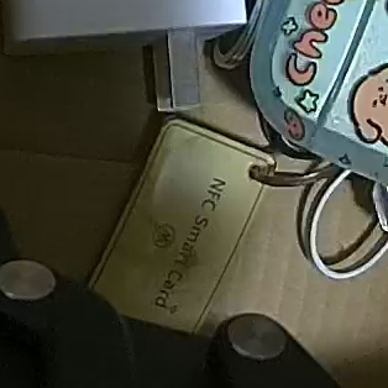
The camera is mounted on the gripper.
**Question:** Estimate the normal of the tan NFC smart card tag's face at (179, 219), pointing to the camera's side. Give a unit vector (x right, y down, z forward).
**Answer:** [0.31, 0.19, -0.93]

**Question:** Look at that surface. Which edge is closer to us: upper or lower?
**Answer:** the upper edge

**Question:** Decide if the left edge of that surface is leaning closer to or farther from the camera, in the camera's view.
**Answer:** closer to the camera

